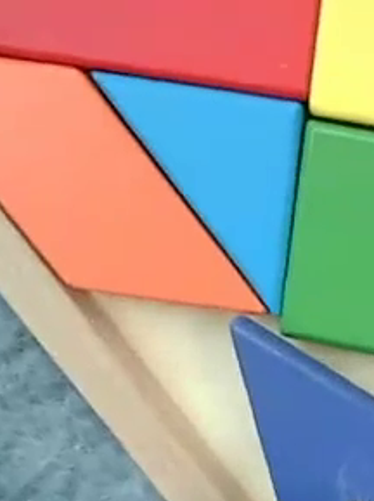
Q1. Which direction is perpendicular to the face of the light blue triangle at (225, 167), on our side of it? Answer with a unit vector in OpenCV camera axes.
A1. x=-0.35, y=0.05, z=-0.94

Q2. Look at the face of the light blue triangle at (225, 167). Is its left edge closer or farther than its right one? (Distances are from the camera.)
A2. farther

